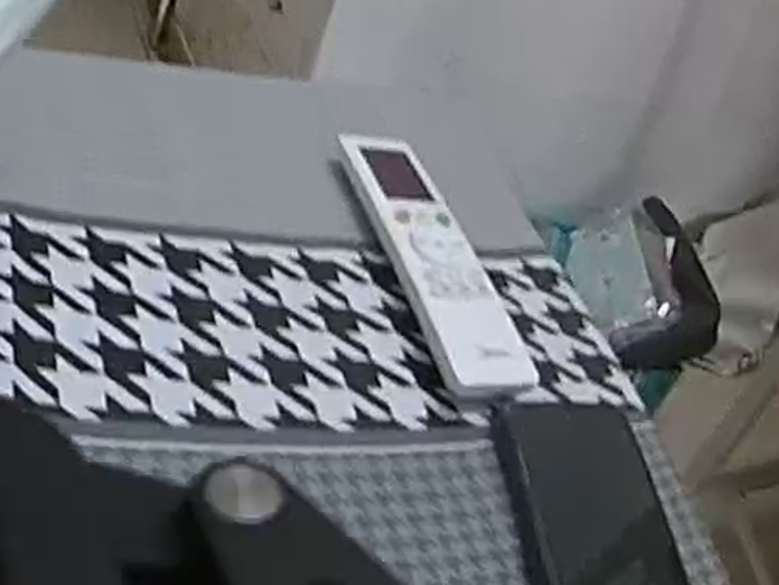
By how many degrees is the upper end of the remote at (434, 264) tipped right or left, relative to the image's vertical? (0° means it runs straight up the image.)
left by 26 degrees
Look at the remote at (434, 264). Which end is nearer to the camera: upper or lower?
lower
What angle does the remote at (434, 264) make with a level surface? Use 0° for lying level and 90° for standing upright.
0 degrees
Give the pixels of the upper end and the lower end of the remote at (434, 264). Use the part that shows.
(360, 125) and (500, 406)
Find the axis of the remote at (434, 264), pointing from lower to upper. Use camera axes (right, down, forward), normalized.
[-0.33, -0.67, 0.66]
